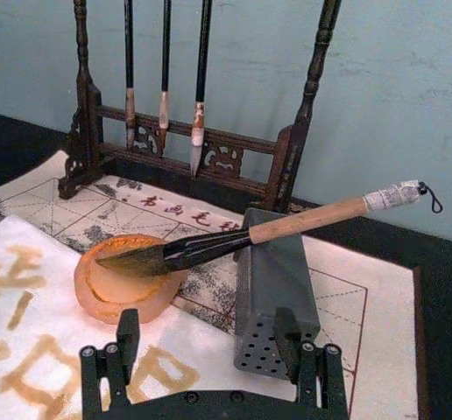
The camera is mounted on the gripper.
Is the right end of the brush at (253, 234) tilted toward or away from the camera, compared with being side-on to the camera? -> toward
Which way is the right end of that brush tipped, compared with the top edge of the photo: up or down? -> up
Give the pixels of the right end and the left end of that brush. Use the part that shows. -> (428, 186) and (99, 276)
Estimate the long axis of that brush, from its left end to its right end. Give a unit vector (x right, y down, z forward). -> (0.92, -0.28, -0.29)
